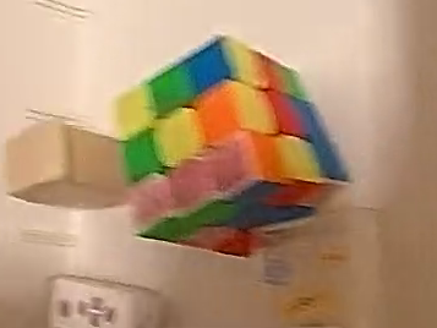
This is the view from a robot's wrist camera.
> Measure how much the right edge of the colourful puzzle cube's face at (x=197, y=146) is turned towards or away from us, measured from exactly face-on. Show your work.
Normal (right, down, forward): x=-0.63, y=-0.15, z=-0.77
Result: Towards by 41°.
